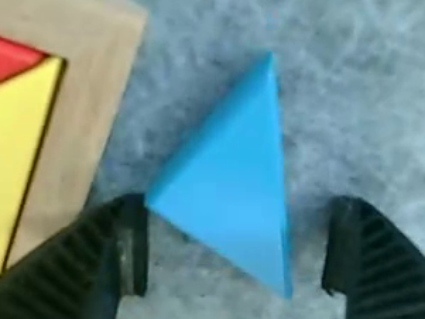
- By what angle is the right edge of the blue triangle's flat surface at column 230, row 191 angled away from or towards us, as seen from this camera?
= 1 deg away.
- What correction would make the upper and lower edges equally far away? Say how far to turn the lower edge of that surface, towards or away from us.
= Turn it 30 deg towards us.
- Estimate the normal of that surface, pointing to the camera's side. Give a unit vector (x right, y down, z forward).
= (-0.01, 0.45, -0.89)
